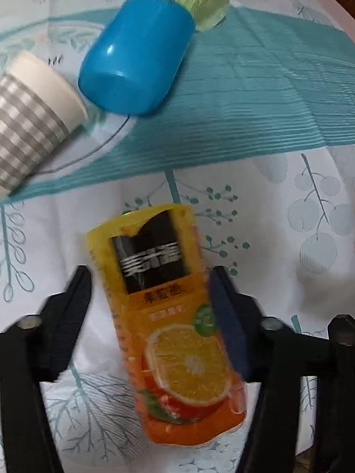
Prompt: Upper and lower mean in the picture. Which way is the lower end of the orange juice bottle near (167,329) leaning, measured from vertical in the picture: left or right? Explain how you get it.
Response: Ends: lower (201,444); upper (136,210)
Result: Right

